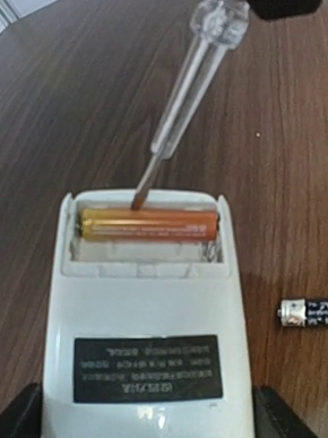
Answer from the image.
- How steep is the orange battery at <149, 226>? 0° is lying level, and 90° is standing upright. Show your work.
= Ends: left <80, 224>; right <217, 227>
Axis, right to left (right, down, forward): (-1.00, -0.03, -0.08)
Up: (-0.40, -0.54, -0.74)
Result: 28°
